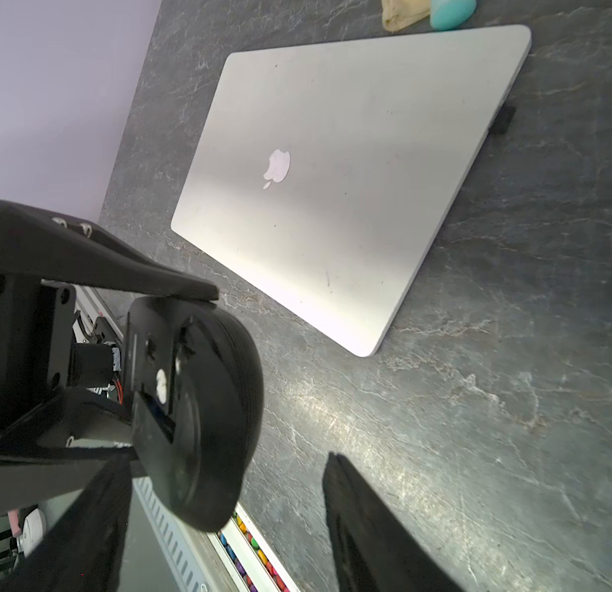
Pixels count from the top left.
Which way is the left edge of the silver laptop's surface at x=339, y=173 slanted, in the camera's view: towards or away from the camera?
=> away from the camera
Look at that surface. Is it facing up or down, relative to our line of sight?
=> up
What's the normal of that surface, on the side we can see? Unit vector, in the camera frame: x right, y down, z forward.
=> (-0.54, -0.14, -0.83)
